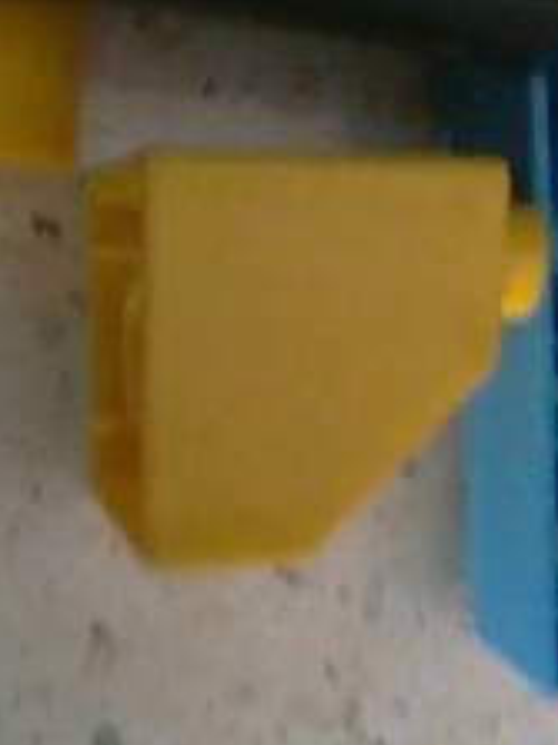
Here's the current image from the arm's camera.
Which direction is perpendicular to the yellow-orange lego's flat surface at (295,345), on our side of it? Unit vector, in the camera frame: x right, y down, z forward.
x=0.28, y=0.11, z=-0.95
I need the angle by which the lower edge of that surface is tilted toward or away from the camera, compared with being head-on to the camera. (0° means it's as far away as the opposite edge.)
6 degrees away
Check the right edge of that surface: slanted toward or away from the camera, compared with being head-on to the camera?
away
